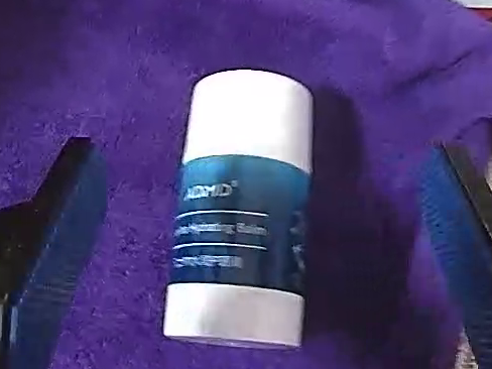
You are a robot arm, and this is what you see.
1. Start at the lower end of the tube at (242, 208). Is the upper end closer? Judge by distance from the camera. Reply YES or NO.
NO
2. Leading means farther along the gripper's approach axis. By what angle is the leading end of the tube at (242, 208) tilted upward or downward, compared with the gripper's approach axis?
39° upward
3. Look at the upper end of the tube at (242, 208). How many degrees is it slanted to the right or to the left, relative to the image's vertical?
5° to the right
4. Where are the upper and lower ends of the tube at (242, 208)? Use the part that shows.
(254, 70) and (231, 345)
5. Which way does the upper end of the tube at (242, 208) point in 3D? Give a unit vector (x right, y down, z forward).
(0.08, -0.95, 0.30)
